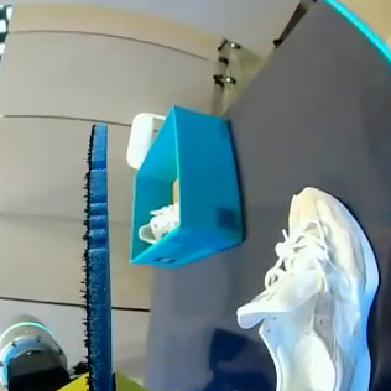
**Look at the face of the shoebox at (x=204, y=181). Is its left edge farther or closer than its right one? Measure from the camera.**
Closer.

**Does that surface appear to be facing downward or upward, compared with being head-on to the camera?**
Up.

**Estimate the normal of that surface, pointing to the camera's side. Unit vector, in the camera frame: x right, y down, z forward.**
x=0.45, y=-0.40, z=-0.80

